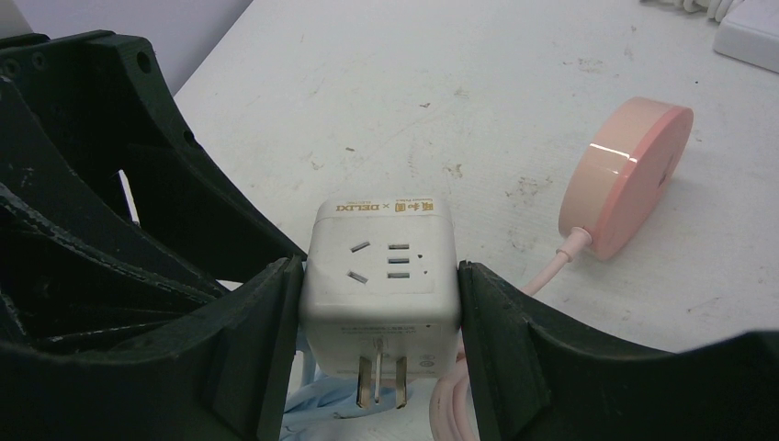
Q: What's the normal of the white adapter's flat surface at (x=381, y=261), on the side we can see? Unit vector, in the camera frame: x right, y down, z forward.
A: x=-0.07, y=-0.66, z=-0.75
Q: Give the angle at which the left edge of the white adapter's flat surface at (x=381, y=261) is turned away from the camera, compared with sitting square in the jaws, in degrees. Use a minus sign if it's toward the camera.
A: 5
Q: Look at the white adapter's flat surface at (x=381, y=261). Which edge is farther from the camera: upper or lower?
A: Upper.
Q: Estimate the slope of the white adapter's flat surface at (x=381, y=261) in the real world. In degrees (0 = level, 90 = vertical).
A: 20 degrees.
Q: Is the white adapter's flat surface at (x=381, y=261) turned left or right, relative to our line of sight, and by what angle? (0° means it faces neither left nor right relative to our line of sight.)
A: Left by 6 degrees.
